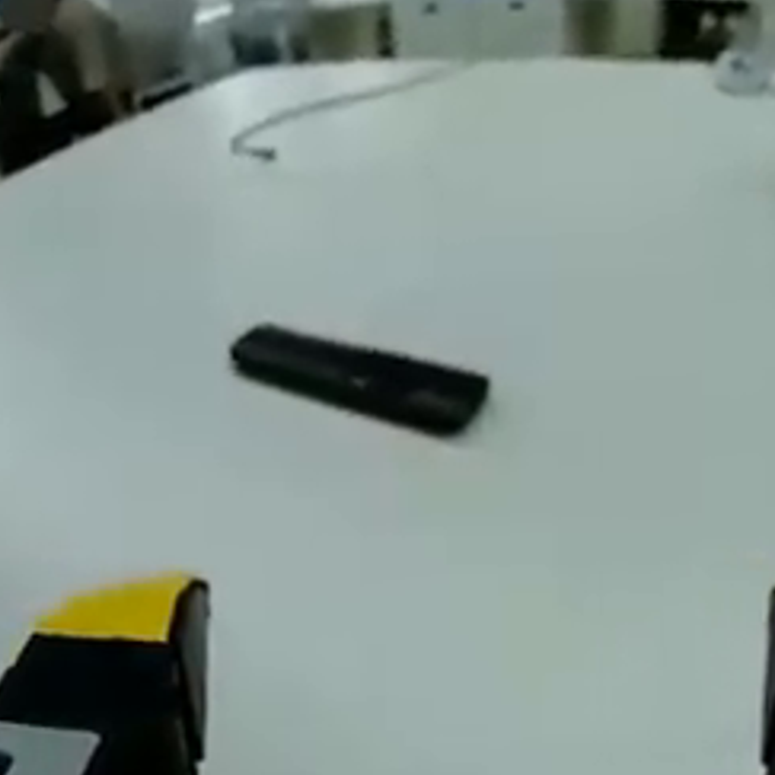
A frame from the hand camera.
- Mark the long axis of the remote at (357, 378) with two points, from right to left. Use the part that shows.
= (485, 409) and (231, 344)
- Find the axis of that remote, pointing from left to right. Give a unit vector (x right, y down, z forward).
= (0.84, 0.21, -0.50)
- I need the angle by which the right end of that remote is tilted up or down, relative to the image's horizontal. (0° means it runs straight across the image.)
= down by 14 degrees
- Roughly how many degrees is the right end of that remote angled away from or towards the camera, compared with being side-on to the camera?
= towards by 34 degrees
